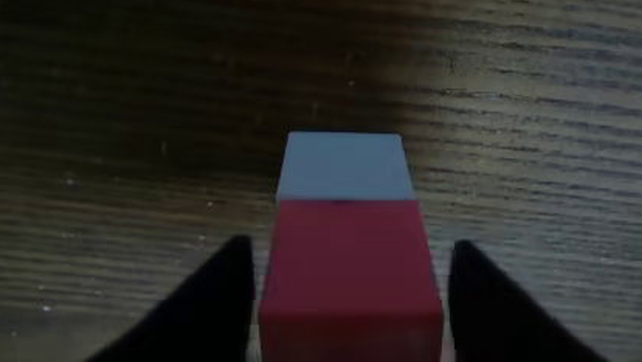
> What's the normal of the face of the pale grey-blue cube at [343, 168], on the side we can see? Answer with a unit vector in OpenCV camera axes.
[0.02, -0.88, -0.48]
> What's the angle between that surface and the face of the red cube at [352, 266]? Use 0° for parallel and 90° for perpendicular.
5°
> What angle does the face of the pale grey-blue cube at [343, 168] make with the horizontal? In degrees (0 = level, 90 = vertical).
88°
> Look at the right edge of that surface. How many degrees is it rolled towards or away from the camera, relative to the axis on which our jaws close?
away from the camera by 1°
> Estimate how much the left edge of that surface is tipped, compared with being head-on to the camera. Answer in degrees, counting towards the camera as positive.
4
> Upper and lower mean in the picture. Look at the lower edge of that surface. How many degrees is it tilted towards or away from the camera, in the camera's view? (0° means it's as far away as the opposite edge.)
towards the camera by 63°
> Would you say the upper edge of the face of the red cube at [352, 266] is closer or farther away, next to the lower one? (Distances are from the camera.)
farther away
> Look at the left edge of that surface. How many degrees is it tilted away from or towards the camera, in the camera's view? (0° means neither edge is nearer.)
towards the camera by 4°
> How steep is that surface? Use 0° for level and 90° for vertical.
87°
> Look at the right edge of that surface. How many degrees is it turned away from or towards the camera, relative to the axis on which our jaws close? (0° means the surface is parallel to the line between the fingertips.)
away from the camera by 1°
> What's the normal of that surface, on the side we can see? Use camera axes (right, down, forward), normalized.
[0.02, -0.84, -0.55]
